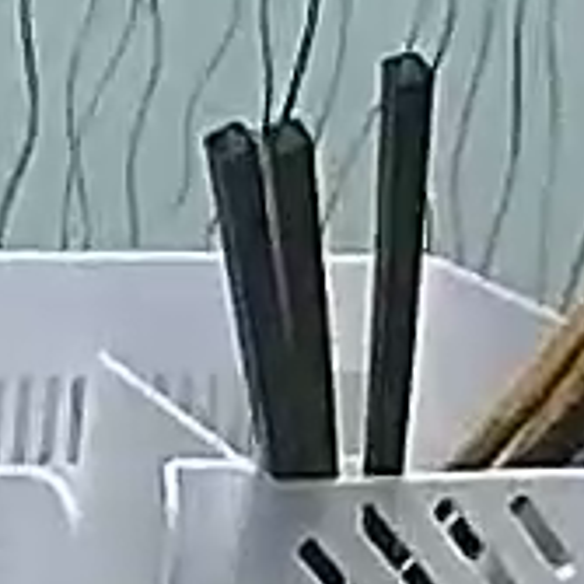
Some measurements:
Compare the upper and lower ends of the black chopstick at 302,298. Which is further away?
The lower end
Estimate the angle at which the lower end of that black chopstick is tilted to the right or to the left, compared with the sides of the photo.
To the right by 4°
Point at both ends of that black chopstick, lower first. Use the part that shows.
313,481 and 288,116
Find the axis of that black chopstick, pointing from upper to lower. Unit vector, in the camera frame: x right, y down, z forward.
(0.04, 0.63, 0.77)
